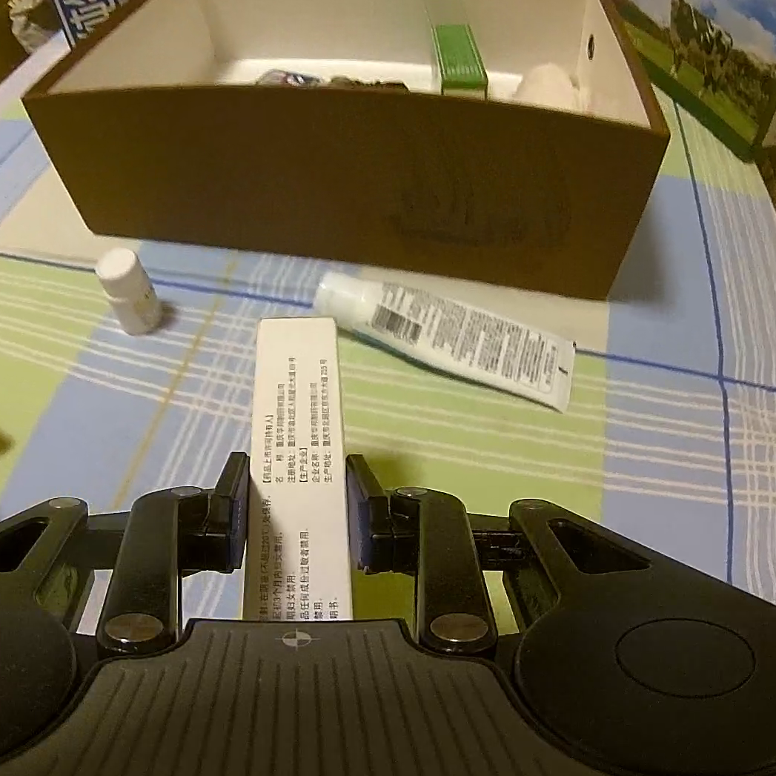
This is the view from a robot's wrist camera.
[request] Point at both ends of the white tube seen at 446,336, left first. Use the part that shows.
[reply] 316,291 and 576,382
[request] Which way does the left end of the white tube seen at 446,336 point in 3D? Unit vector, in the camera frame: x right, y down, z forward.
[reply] x=-0.94, y=-0.33, z=-0.04
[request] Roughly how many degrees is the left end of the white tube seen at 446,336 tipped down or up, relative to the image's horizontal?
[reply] 19 degrees up
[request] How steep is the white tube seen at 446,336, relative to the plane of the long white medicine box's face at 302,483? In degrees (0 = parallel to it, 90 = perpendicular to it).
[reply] 10 degrees
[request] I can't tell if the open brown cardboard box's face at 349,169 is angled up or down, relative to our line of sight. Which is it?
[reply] Down
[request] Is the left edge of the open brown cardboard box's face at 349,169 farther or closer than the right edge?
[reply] Farther
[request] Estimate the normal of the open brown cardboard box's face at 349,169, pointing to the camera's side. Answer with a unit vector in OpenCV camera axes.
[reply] x=-0.20, y=0.86, z=-0.46
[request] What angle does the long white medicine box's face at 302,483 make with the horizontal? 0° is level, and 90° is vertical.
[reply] 6 degrees
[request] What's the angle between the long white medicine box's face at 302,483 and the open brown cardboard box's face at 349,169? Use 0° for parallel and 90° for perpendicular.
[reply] 83 degrees
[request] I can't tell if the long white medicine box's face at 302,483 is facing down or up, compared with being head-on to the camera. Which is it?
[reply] Up
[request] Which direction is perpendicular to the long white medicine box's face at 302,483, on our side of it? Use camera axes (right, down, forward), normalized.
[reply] x=0.04, y=-0.57, z=-0.82
